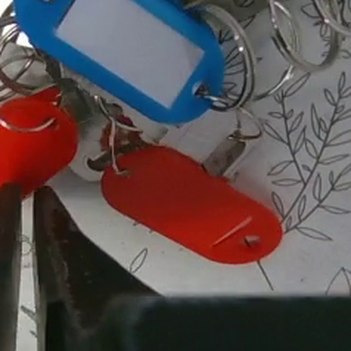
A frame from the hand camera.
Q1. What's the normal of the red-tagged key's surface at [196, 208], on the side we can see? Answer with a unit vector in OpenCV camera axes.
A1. x=0.06, y=0.52, z=-0.85

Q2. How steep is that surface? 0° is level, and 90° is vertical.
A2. 5 degrees

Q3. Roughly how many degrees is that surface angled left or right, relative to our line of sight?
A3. right by 6 degrees

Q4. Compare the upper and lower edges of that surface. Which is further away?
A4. lower

